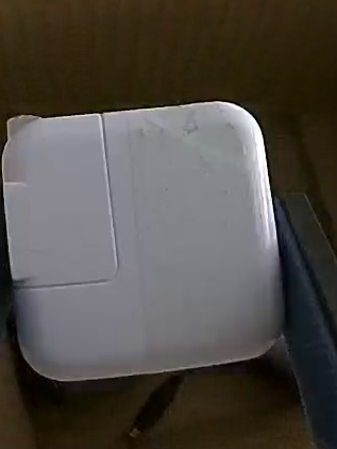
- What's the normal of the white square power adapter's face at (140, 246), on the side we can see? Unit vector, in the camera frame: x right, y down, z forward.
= (0.06, 0.01, -1.00)
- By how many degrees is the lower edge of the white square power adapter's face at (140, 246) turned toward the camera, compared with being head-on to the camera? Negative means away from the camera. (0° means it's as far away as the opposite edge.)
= -2
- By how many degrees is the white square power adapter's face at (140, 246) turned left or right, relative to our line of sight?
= Right by 1°.
